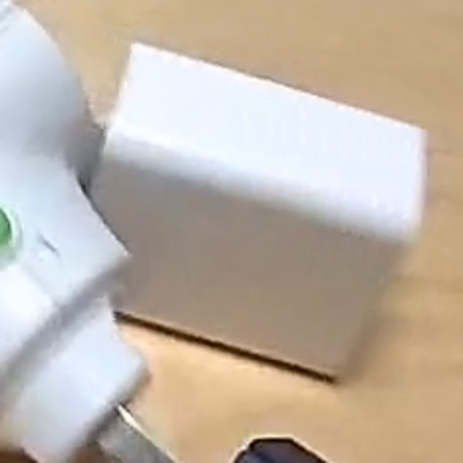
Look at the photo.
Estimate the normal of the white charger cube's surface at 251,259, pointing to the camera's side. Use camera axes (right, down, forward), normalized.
(-0.07, 0.65, -0.75)
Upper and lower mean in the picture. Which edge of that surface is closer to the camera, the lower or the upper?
Upper.
